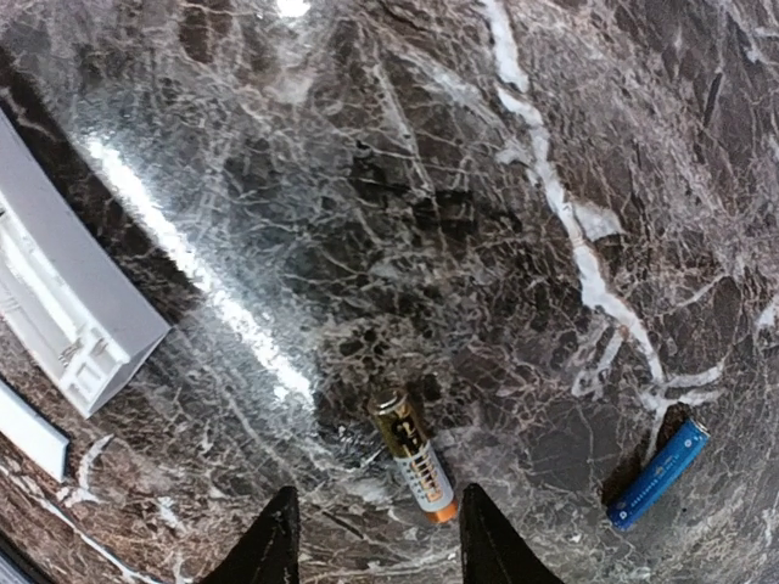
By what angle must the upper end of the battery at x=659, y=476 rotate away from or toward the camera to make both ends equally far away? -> turn it away from the camera by 14°
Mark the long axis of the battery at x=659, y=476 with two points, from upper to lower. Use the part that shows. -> x=701, y=425 and x=613, y=524
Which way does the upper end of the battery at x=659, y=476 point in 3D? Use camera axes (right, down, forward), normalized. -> (0.48, -0.84, -0.27)
